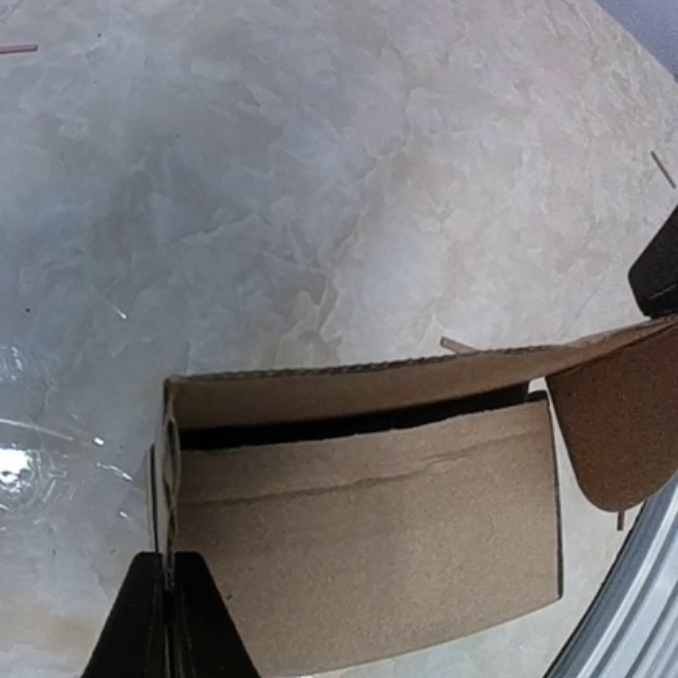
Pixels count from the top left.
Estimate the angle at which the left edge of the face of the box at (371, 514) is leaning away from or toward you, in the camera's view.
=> Toward by 21°
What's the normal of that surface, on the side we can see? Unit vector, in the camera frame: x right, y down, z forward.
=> (0.30, -0.22, -0.93)
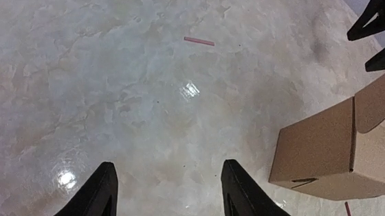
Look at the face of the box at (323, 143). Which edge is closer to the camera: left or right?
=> Right
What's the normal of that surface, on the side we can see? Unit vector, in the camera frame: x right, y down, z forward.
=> (-0.89, -0.43, -0.16)
